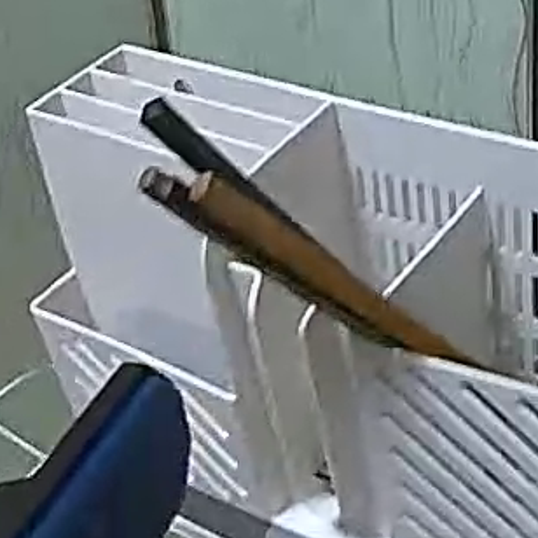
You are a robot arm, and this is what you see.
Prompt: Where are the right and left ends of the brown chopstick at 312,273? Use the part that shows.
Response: 477,376 and 151,163

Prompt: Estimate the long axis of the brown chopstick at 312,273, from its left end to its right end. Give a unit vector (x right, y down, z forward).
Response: x=0.71, y=0.45, z=0.55

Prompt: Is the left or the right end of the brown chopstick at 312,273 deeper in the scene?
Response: The right end.

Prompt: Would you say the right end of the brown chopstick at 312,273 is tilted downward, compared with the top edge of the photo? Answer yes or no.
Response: Yes.

